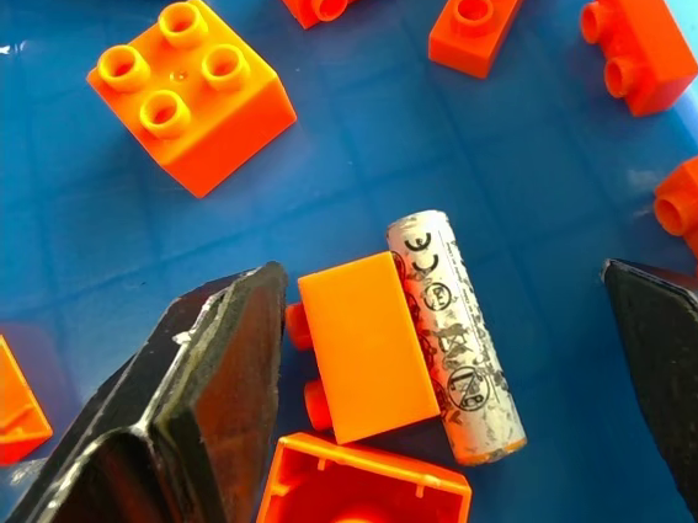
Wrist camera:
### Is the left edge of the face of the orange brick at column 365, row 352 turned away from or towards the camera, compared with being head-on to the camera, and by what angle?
Away from the camera by 8 degrees.

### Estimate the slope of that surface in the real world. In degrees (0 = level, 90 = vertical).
3 degrees.

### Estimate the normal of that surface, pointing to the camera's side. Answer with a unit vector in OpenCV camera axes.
[-0.17, -0.20, -0.97]

